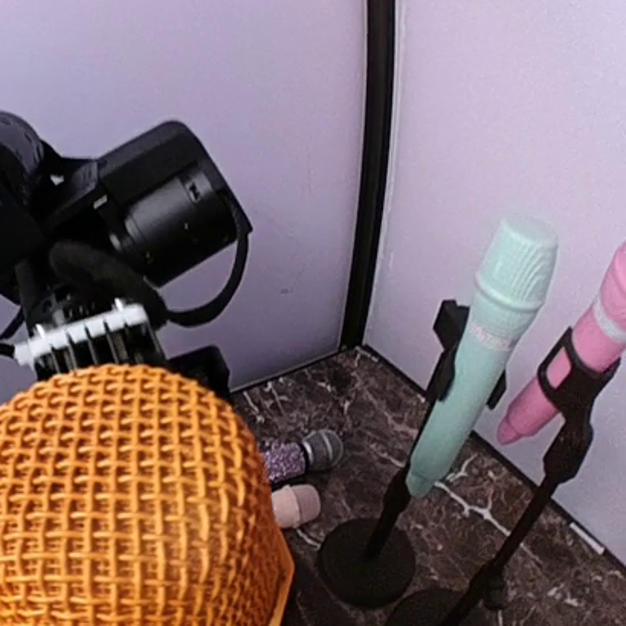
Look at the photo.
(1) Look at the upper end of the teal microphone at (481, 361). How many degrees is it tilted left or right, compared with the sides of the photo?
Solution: Right by 24°
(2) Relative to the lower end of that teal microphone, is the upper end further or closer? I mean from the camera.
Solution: Closer
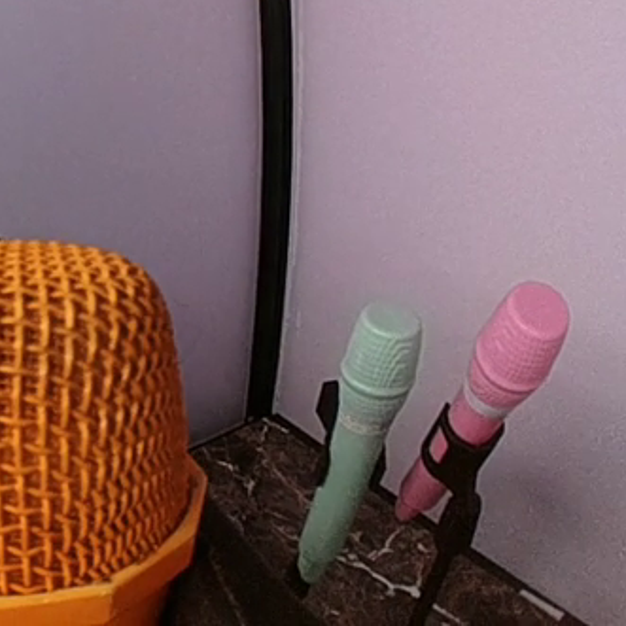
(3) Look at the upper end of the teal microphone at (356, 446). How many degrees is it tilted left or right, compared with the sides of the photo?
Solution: Right by 18°
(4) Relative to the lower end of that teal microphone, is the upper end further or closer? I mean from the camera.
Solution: Closer
